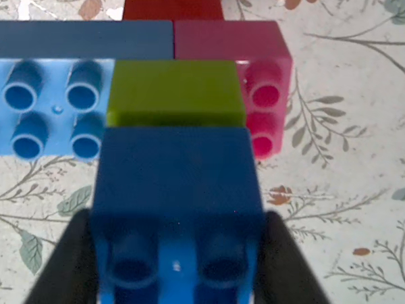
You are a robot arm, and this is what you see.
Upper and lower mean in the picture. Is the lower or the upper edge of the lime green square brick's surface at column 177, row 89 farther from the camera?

upper

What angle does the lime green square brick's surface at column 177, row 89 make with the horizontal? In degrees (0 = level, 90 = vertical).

86°

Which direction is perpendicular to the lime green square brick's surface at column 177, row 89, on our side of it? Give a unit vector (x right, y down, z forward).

(0.03, -0.67, -0.74)

